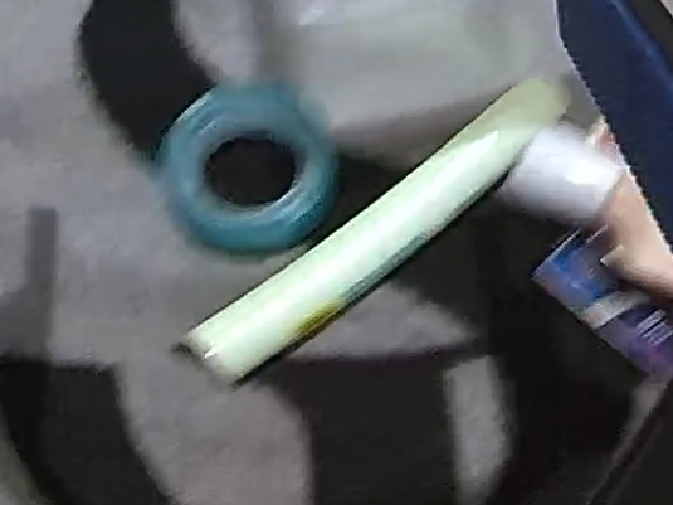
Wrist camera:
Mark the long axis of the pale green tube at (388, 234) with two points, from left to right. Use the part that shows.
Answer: (201, 365) and (558, 81)
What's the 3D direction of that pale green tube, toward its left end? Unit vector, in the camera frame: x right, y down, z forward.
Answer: x=-0.76, y=0.61, z=-0.21
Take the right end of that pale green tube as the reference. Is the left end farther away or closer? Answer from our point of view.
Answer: Closer.
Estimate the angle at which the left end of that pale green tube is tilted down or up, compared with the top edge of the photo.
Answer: 38° down.
